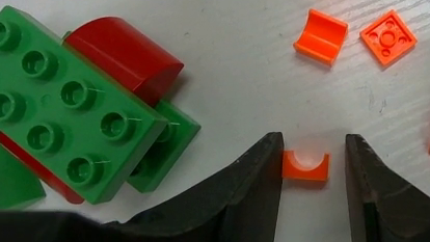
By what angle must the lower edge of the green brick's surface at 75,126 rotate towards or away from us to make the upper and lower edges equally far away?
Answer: Turn it away from us by 6°.
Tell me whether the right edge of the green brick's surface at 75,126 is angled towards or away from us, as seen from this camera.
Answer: Towards.
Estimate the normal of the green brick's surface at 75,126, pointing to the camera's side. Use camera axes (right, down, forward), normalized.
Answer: [-0.28, -0.10, -0.95]
